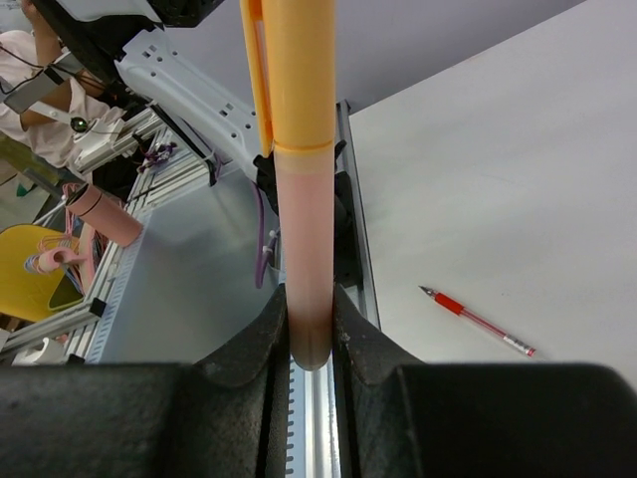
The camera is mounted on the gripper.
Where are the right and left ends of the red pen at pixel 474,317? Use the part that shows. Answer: 535,354 and 419,285
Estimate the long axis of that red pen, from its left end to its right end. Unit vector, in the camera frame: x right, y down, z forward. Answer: (0.60, 0.38, -0.71)
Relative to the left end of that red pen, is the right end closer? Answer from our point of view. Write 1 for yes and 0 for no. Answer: 1
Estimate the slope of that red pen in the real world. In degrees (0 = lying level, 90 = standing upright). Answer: 2 deg.
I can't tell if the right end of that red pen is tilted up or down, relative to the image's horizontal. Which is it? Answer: Down.
